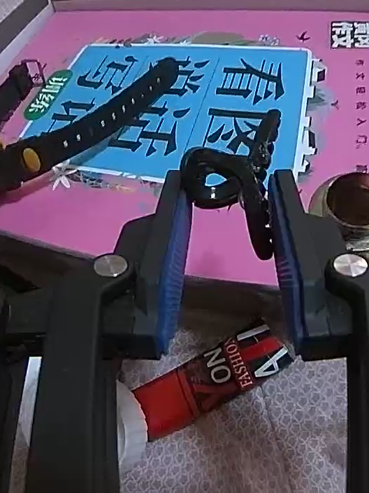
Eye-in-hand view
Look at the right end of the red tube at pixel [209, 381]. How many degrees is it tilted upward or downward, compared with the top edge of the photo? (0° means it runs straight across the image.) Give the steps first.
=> Ends: right [281, 337]; left [134, 418]
Result: 29 degrees upward
